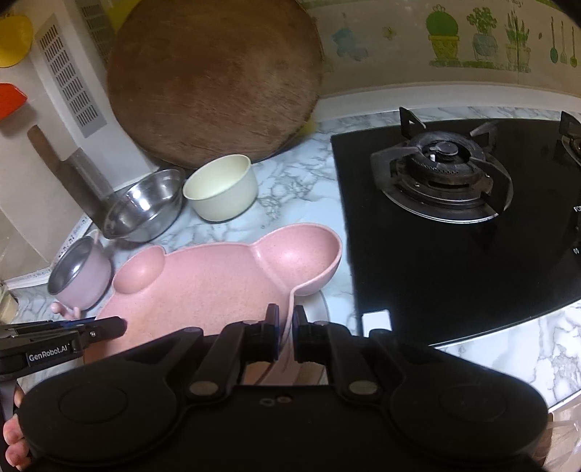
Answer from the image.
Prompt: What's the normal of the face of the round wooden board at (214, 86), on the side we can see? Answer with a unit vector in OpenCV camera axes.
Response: (0.04, 0.73, -0.68)

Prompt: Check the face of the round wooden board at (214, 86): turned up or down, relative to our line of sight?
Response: Down.

